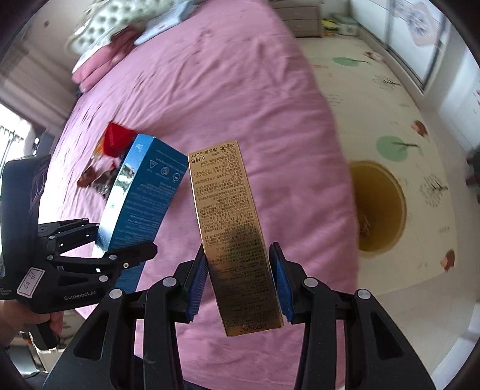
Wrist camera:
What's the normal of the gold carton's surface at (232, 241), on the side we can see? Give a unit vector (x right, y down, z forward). (-0.10, -0.24, -0.96)
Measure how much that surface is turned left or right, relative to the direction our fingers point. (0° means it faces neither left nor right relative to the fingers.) Left by 7°.
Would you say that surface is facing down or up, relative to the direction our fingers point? Up.
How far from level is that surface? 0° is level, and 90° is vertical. 13°.
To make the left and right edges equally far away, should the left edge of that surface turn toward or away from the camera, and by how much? Turn it toward the camera by 8°.
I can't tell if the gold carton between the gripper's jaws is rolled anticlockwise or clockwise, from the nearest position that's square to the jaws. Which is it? Anticlockwise.
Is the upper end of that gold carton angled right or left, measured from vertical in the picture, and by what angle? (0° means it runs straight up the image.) Left by 13°.
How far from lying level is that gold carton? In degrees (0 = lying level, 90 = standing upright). 6°.
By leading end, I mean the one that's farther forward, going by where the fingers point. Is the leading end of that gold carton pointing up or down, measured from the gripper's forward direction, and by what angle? Up by 62°.
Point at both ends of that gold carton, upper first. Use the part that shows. (211, 144) and (255, 333)
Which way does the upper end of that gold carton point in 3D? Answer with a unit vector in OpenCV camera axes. (-0.23, -0.94, 0.26)
